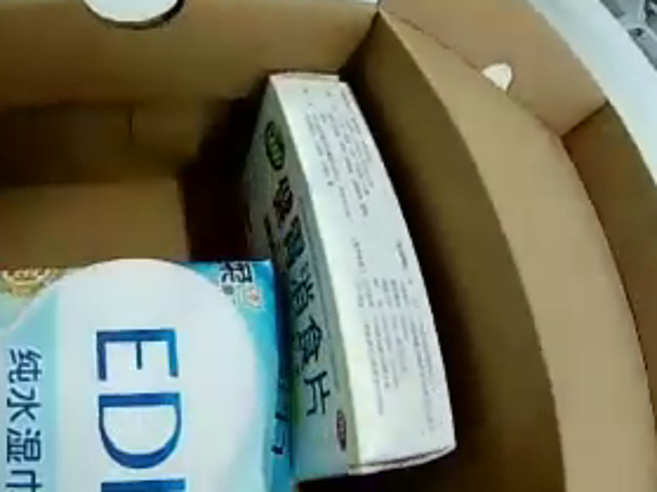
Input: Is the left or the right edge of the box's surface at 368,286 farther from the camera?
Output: The right edge.
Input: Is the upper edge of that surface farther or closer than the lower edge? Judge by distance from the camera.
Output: Farther.
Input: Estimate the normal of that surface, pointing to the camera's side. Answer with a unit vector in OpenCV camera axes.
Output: [0.33, -0.49, -0.81]
